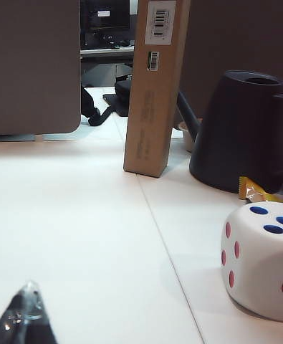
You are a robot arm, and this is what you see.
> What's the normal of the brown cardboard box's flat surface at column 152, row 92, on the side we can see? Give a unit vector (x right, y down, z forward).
[-0.30, 0.35, -0.89]
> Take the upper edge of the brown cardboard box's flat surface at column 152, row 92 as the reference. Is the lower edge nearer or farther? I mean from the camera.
farther
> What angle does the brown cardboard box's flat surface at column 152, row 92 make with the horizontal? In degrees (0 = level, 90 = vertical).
89 degrees
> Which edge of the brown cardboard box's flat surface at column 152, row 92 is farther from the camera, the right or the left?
the left edge
